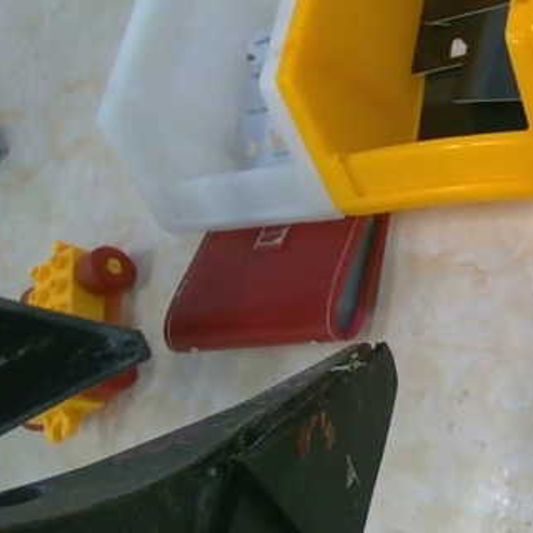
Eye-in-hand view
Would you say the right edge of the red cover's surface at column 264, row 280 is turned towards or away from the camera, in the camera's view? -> towards
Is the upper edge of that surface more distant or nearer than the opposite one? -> more distant
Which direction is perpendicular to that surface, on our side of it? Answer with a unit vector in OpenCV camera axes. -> x=-0.68, y=-0.43, z=-0.59
